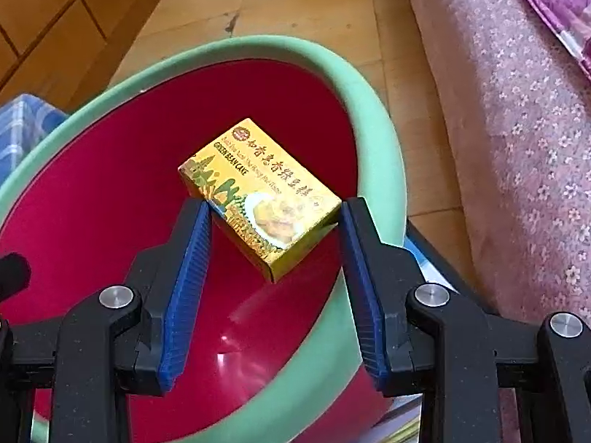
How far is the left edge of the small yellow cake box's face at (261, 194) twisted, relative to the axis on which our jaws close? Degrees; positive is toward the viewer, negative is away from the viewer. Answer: -6
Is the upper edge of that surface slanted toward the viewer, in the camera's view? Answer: No
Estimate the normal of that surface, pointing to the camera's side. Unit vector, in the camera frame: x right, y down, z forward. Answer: [-0.07, -0.44, -0.90]
